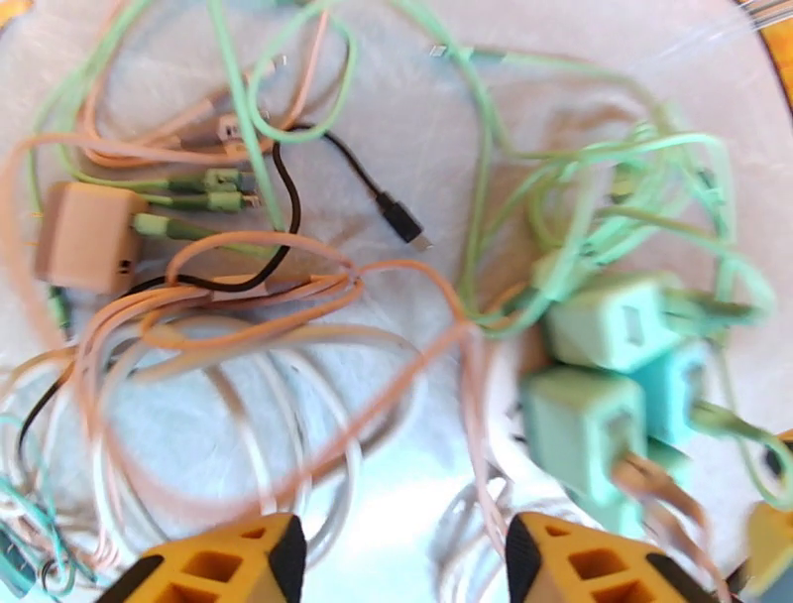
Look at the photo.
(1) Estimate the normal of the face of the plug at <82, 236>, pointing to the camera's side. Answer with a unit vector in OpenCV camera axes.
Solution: (0.28, 0.05, -0.96)
